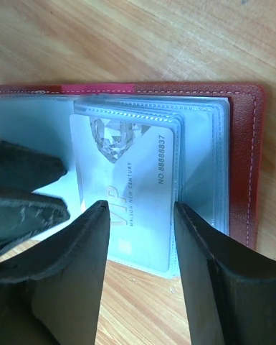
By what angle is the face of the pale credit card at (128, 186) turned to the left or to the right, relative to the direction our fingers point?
left by 26°
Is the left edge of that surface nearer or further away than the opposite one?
further away
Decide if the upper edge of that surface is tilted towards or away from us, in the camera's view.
towards
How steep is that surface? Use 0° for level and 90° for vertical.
3°
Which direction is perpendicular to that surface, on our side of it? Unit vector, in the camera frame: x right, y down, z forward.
[-0.43, 0.43, -0.79]
